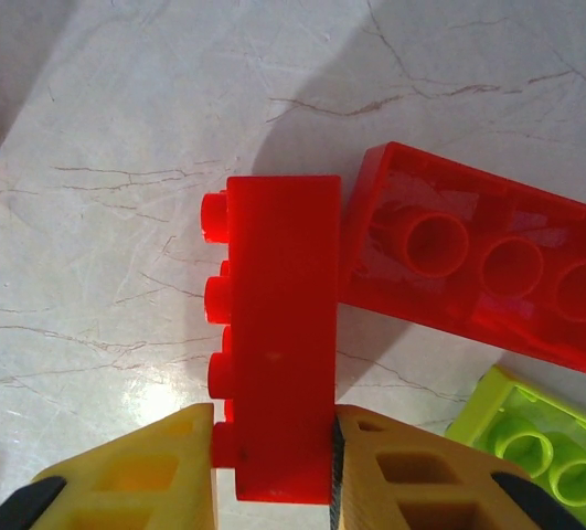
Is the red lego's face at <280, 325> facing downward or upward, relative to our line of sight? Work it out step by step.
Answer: Normal (right, down, forward): [0.00, 0.18, -0.98]
Result: Downward
